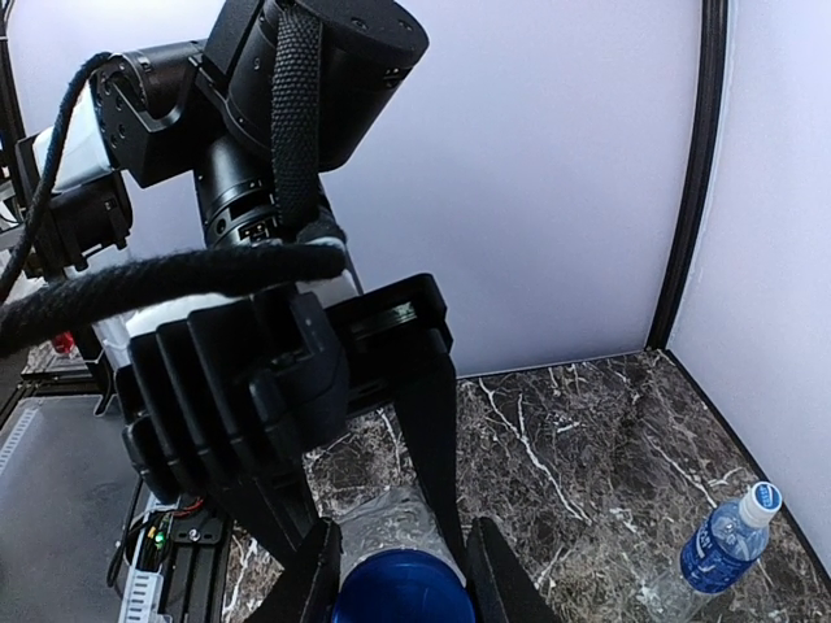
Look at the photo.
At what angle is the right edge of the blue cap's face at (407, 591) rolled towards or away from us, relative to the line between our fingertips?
0°
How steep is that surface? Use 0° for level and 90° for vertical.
21°
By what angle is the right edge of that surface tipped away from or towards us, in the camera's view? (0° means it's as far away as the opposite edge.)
0°
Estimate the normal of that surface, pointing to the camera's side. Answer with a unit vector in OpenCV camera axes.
x=0.01, y=-0.59, z=-0.81
